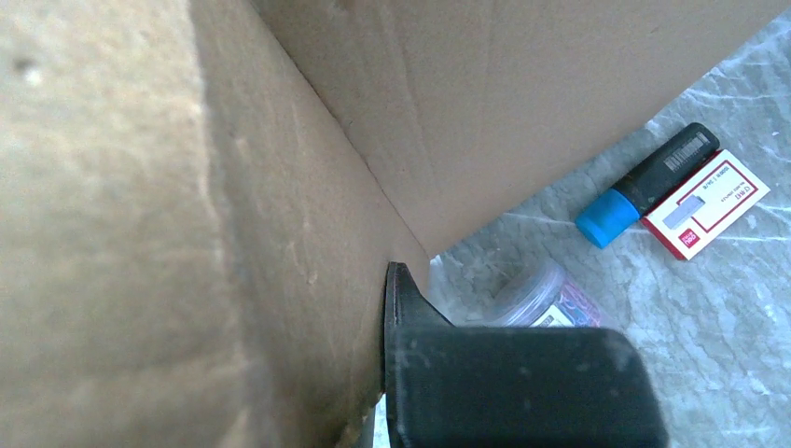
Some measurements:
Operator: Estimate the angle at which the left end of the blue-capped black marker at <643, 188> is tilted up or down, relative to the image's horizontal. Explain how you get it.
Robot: Ends: left <585, 236>; right <711, 131>
Result: Down by 40°
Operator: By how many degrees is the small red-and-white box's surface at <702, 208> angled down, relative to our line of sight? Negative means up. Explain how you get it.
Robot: Normal (right, down, forward): x=-0.15, y=-0.08, z=-0.98
Result: -7
